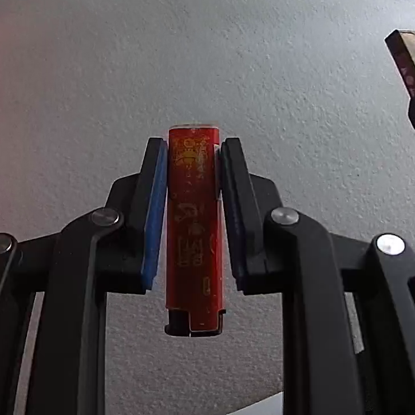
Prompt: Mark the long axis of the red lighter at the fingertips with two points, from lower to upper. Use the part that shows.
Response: (195,336) and (193,126)

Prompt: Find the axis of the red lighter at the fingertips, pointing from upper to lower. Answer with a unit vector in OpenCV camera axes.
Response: x=0.02, y=0.99, z=-0.15

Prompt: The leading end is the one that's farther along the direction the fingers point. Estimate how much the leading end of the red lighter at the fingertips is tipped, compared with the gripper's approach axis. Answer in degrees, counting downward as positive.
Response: -42

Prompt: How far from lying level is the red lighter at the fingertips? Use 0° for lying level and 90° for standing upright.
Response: 8 deg

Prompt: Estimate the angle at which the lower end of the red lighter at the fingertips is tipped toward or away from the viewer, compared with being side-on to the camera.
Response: toward by 5 deg

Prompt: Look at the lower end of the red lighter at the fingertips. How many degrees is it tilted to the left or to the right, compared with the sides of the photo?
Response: right by 1 deg

